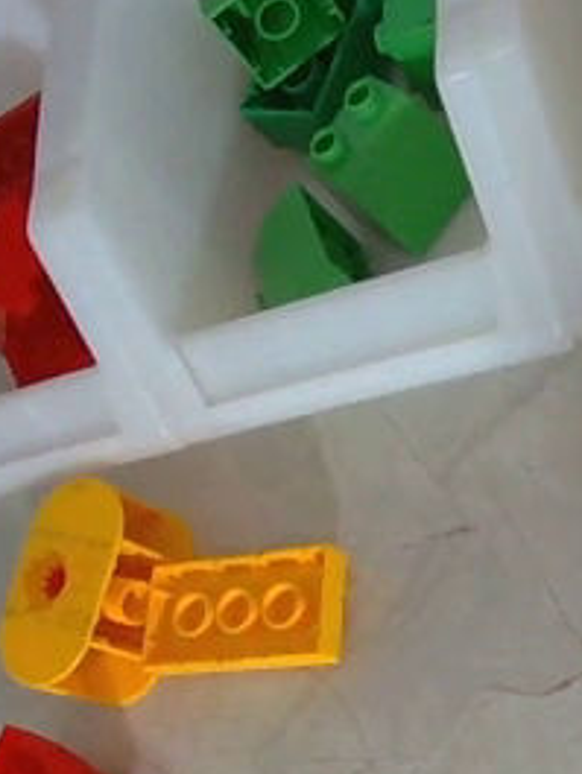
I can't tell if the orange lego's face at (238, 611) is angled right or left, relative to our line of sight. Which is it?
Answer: left
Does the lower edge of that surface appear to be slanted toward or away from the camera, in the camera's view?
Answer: toward the camera
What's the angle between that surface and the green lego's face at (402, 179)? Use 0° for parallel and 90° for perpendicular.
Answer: 70°
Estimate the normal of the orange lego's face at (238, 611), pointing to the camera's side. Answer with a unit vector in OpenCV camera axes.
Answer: [-0.56, -0.45, -0.69]
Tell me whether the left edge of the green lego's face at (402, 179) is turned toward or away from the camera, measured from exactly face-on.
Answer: toward the camera
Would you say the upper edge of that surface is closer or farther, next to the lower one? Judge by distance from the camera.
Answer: closer
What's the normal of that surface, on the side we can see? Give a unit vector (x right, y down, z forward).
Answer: [0.28, 0.29, -0.91]
